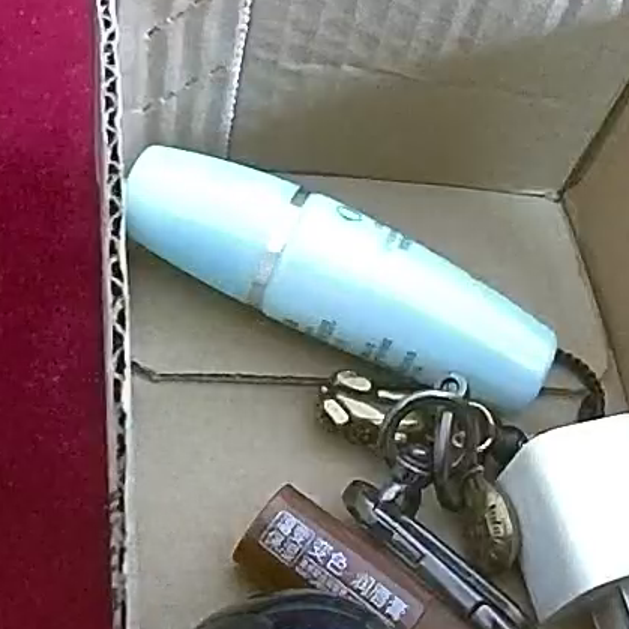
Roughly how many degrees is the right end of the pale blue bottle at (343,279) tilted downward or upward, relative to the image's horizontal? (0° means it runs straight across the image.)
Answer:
26 degrees down.
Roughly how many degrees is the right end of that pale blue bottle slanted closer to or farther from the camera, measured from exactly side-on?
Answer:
3 degrees farther.
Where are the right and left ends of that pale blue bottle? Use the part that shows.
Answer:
(554,390) and (125,181)
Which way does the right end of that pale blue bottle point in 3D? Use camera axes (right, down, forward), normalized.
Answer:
[0.90, 0.43, 0.04]
